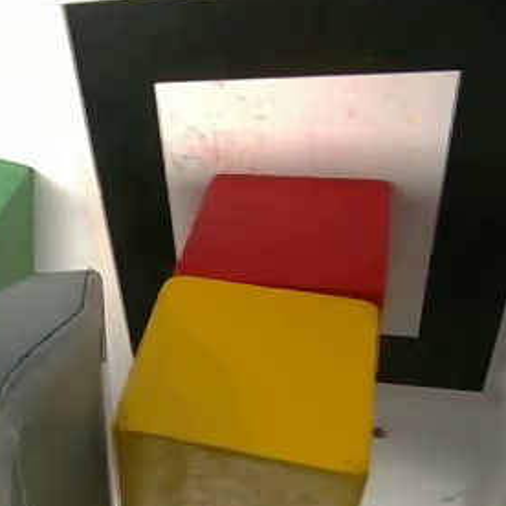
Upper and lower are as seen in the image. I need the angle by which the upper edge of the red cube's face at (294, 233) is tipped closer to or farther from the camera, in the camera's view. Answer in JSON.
{"direction": "farther", "degrees": 55}
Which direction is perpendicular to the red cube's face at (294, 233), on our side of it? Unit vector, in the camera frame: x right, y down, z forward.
[0.01, -0.81, -0.59]
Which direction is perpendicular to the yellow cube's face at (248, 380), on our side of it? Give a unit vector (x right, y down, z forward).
[0.03, -0.78, -0.62]
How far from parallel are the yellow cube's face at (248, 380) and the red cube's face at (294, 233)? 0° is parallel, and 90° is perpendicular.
3 deg
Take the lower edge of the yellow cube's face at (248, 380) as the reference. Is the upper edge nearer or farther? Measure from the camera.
Farther
